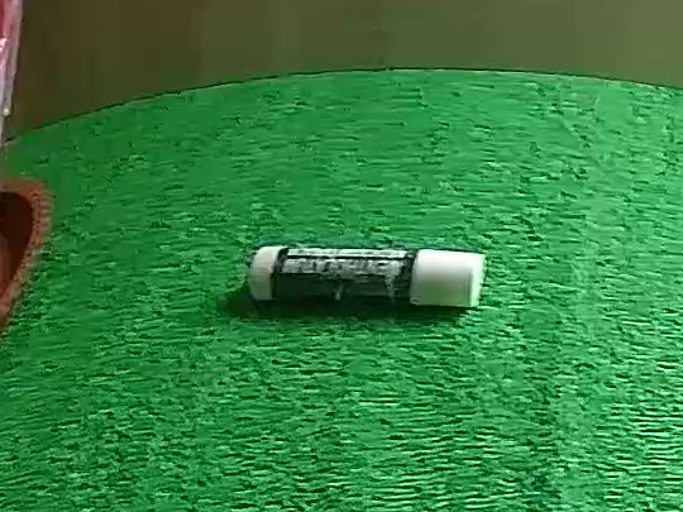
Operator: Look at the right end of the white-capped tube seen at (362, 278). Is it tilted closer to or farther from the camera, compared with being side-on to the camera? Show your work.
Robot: Ends: right (482, 284); left (244, 278)
Axis, left to right (right, down, forward): (0.96, 0.09, -0.27)
Result: Closer
